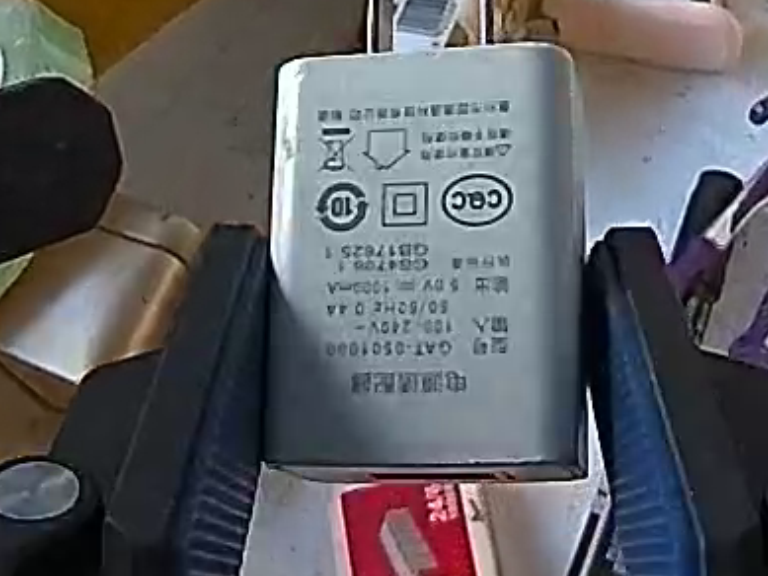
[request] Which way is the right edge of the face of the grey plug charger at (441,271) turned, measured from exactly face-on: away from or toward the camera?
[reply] Toward
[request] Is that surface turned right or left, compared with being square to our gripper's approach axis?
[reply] Left
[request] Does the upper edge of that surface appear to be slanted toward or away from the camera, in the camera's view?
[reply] Away
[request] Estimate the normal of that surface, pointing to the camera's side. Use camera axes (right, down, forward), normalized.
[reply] x=-0.24, y=-0.20, z=-0.95
